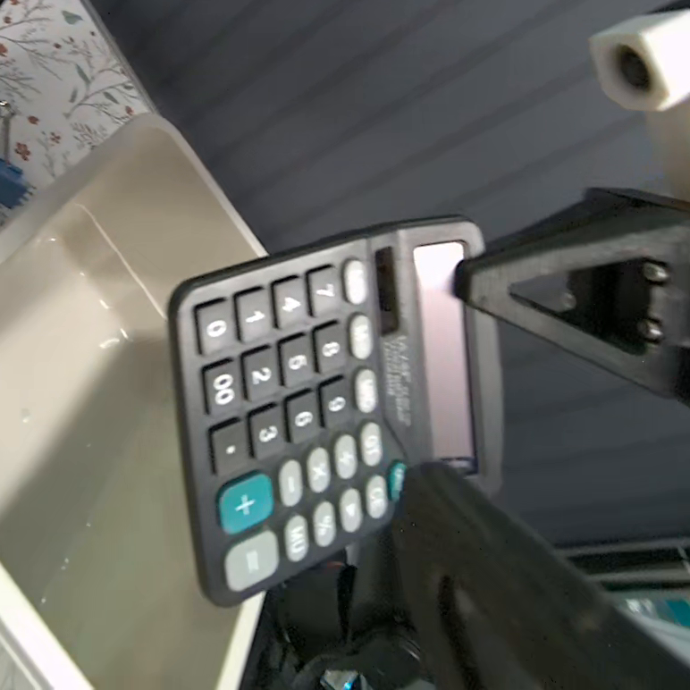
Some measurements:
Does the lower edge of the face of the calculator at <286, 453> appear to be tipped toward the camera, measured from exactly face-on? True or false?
false
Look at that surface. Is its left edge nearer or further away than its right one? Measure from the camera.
nearer
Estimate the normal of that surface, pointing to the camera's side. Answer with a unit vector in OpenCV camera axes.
(0.64, 0.26, -0.72)
